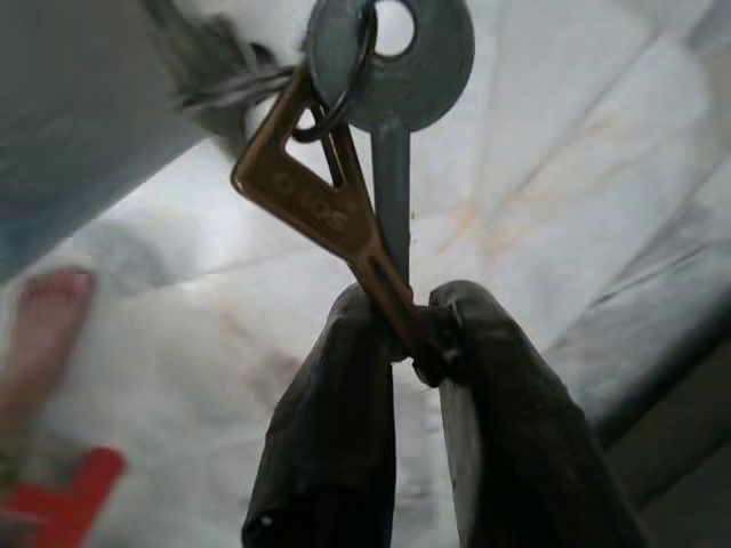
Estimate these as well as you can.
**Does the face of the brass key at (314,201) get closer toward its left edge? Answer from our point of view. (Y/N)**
Y

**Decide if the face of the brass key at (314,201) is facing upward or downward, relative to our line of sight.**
upward

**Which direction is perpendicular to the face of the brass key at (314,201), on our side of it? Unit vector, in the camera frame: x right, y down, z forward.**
(0.61, -0.21, -0.77)

